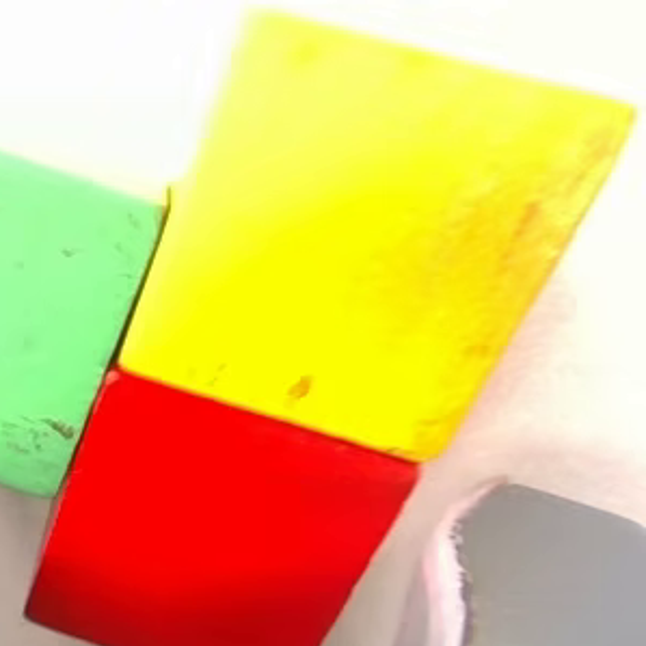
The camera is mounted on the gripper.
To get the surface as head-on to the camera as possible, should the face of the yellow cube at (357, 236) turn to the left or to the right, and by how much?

Turn it to the left by 11 degrees.

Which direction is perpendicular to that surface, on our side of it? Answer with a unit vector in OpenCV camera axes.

x=0.17, y=0.22, z=-0.96

